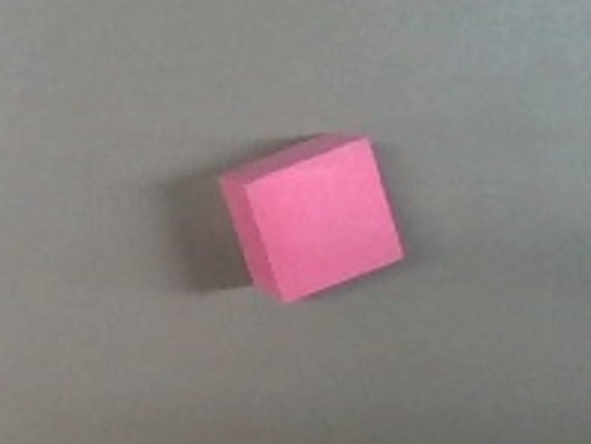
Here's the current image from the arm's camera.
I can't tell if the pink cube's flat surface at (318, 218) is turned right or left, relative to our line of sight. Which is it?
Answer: right
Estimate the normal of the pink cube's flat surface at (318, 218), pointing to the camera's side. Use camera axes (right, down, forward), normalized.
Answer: x=0.24, y=0.10, z=-0.96
